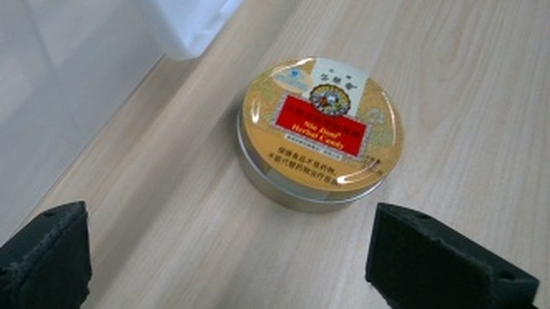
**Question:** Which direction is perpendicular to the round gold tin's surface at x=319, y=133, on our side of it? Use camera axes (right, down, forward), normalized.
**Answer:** (0.24, -0.51, -0.82)

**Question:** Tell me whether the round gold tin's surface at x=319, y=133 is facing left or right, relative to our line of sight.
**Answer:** Right.

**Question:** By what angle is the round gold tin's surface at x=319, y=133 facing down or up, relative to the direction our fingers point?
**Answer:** Up by 42°.

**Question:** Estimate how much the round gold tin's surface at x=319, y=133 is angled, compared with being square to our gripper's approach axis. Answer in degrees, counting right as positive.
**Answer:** 4

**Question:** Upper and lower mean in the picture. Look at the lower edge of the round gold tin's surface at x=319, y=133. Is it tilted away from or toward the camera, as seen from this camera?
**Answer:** Toward.

